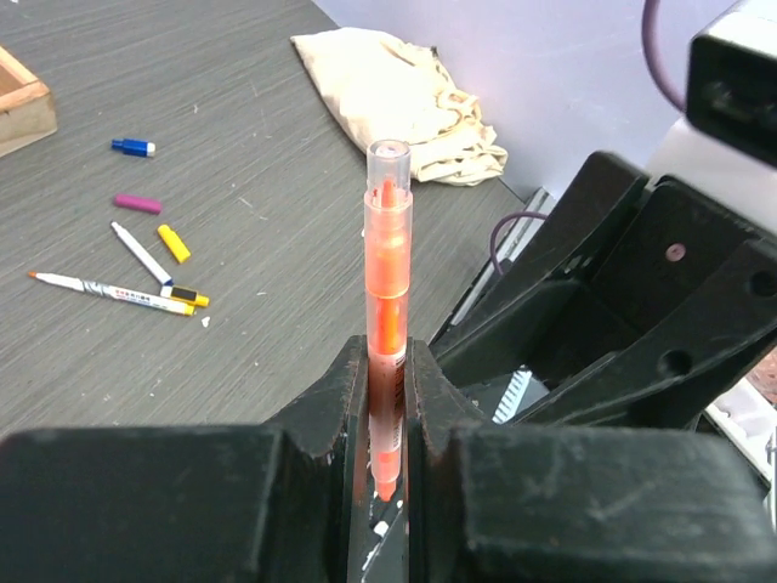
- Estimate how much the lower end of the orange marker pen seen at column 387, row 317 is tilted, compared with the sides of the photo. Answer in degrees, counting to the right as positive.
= -1
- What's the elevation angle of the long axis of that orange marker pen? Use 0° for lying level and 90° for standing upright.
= 55°
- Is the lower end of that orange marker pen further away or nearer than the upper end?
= further away
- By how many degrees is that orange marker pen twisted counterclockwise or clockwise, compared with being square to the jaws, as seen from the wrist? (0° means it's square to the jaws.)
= 0°
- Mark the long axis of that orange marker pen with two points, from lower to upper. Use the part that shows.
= column 384, row 500 and column 390, row 140
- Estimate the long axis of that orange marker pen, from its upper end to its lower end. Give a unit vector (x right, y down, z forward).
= [-0.02, 0.80, 0.60]
